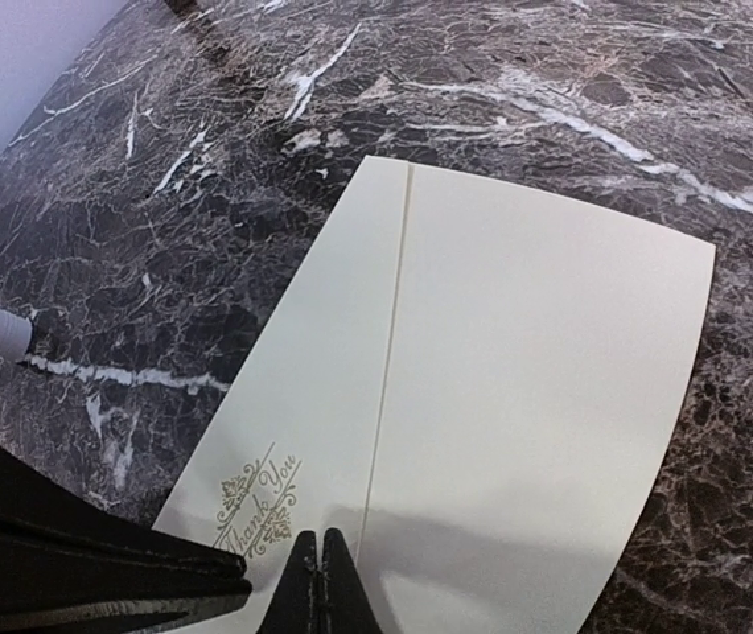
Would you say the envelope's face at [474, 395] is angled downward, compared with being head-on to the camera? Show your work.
Normal (right, down, forward): x=-0.32, y=-0.41, z=-0.85
Result: nope
